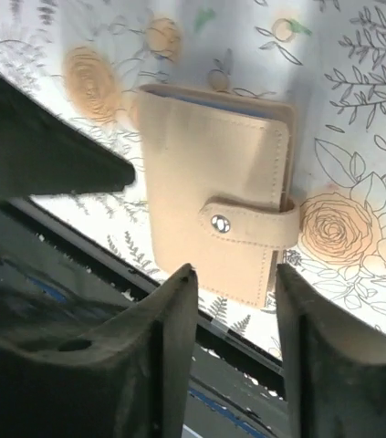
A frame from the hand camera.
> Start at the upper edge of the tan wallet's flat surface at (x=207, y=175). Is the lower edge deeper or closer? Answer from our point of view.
deeper
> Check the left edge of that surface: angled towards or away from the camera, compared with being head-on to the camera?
away from the camera
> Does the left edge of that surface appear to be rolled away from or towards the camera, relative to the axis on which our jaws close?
away from the camera
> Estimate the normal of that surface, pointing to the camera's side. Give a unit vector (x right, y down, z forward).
(-0.56, 0.44, -0.71)
